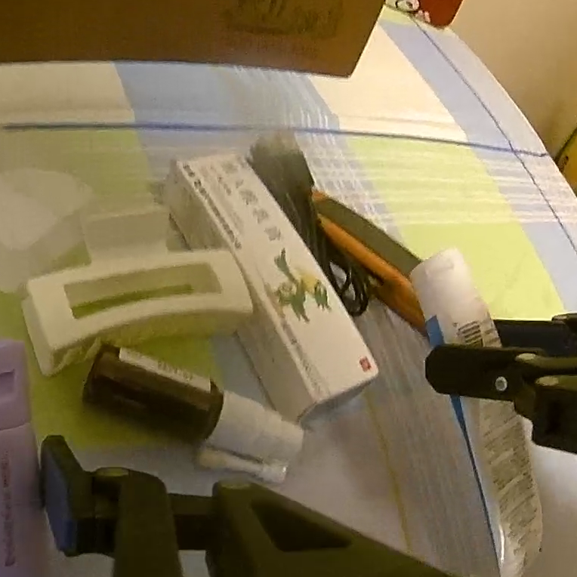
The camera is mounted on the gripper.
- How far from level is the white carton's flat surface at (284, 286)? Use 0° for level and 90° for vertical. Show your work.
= Normal (right, down, forward): (0.41, -0.57, -0.71)
Up: (0.43, -0.54, -0.72)
Result: 2°
